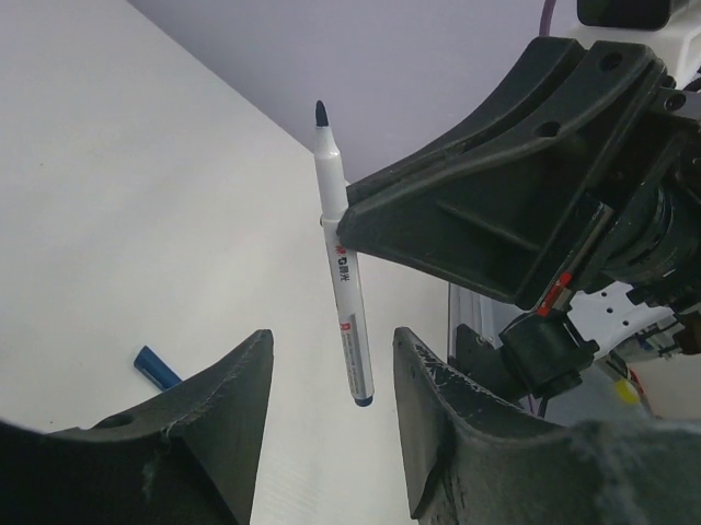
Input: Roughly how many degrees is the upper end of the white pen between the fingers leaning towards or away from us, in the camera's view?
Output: 33° towards us
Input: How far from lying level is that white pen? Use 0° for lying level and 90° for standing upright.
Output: 44°
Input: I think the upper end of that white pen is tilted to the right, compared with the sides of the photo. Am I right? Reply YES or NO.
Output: NO
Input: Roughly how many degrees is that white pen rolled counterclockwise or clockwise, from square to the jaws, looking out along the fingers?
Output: 8° counterclockwise
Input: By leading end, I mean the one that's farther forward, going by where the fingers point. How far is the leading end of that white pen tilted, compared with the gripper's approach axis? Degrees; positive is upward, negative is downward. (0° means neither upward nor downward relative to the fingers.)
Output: 73
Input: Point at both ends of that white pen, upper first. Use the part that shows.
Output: column 316, row 101 and column 365, row 406
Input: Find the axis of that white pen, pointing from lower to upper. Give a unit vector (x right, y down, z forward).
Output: [-0.13, -0.86, -0.50]
